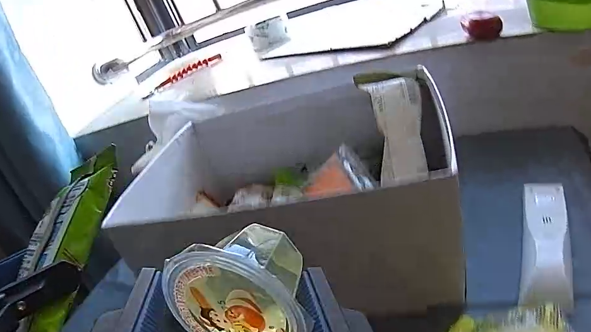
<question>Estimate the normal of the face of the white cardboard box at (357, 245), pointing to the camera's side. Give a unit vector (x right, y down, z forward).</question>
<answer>(-0.19, 0.52, -0.83)</answer>
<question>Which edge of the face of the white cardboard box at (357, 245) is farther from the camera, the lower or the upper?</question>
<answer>The lower edge</answer>
